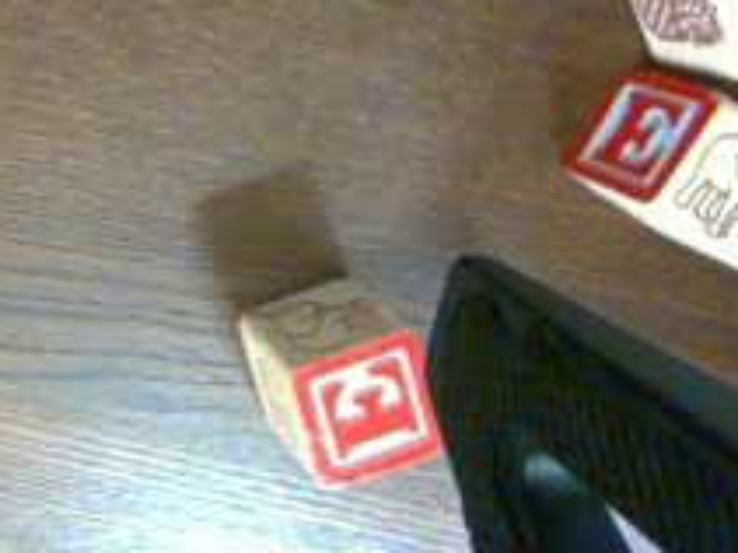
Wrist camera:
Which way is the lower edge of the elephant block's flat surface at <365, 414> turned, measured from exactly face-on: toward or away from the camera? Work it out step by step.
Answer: Normal (right, down, forward): x=0.43, y=0.31, z=-0.85
Result: Away
